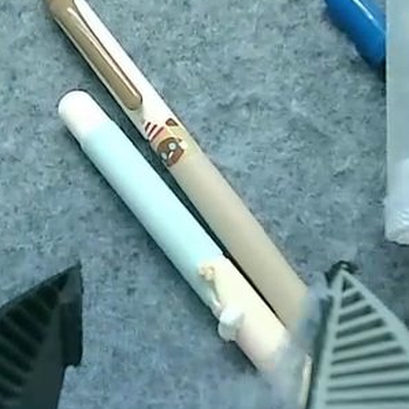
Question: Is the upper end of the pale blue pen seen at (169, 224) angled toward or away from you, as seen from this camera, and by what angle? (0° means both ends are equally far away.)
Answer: 12° away from me

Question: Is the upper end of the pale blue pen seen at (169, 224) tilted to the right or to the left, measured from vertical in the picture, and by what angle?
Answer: 39° to the left

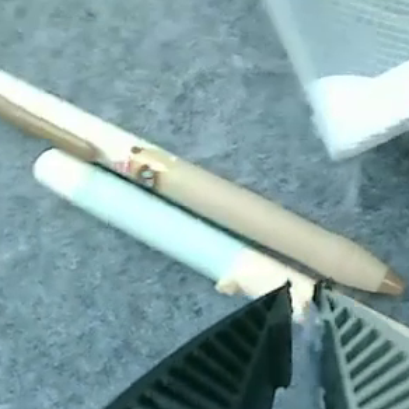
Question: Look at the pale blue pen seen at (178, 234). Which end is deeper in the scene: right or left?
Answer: The left end

